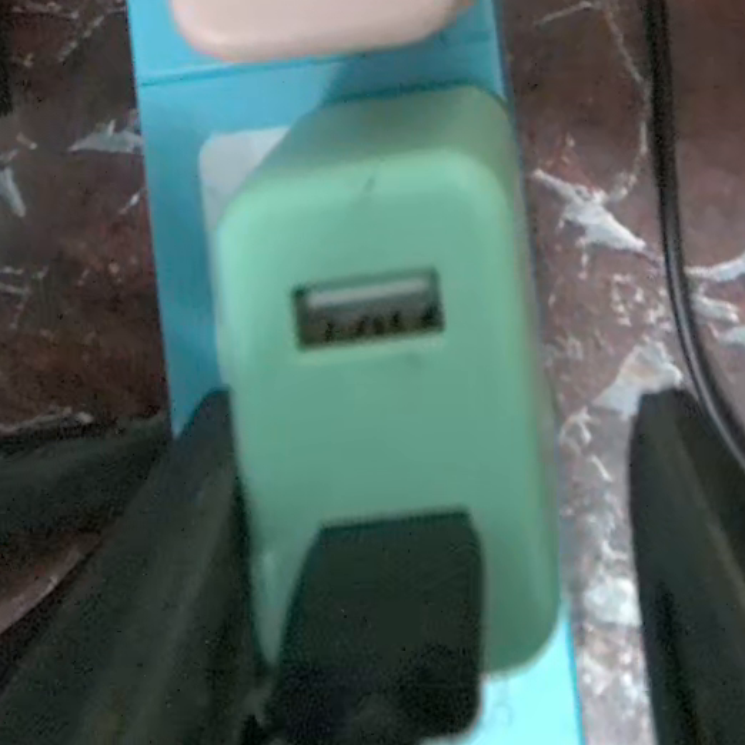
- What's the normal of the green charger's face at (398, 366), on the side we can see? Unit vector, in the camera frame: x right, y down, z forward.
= x=-0.08, y=0.35, z=-0.93
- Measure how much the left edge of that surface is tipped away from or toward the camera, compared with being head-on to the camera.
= away by 3°
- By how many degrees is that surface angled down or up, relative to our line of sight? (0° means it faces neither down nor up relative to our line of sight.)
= down by 20°
